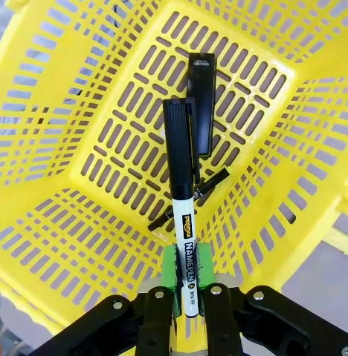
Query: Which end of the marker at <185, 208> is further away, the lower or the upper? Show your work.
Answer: Ends: lower <189, 317>; upper <179, 98>
Axis, upper to lower (right, down, forward): x=0.06, y=0.96, z=0.26
Result: Lower.
